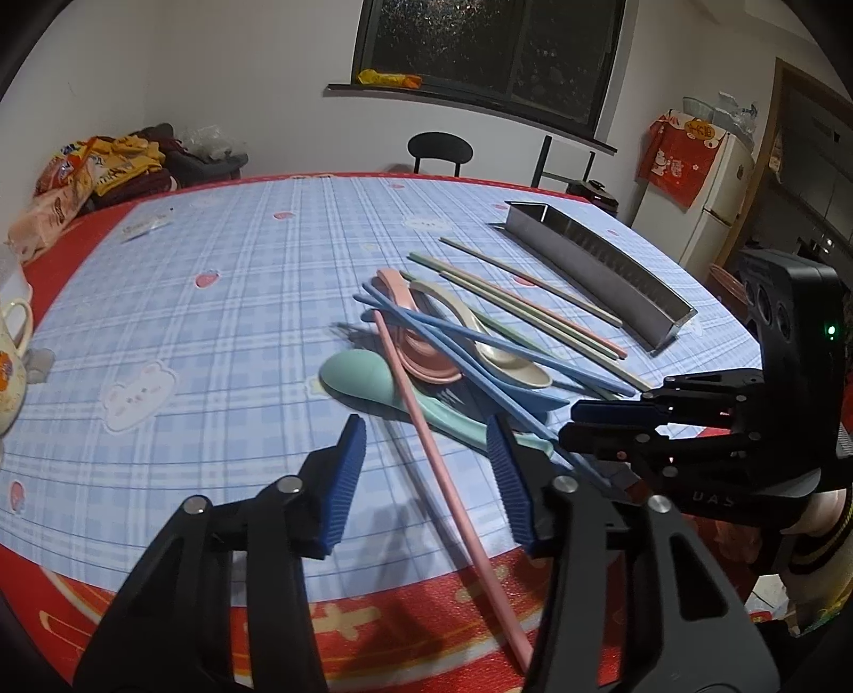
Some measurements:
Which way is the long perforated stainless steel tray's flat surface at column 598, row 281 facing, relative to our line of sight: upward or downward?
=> down
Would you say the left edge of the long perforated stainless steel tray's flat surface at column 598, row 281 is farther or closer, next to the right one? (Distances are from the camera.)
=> farther
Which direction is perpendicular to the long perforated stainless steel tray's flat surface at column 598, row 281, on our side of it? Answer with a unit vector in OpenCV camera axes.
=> [-0.87, 0.34, -0.35]
